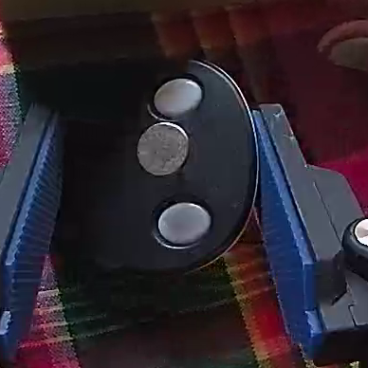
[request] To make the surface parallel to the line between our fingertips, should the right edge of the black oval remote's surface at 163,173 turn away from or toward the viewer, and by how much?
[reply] Turn it 13° away from the viewer.
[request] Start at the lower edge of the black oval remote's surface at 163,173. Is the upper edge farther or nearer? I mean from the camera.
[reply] Farther.
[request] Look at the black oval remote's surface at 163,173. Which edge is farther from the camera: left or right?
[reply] Left.
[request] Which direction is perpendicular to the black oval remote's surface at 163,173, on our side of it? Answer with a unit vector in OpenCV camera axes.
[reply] x=-0.17, y=-0.17, z=-0.97
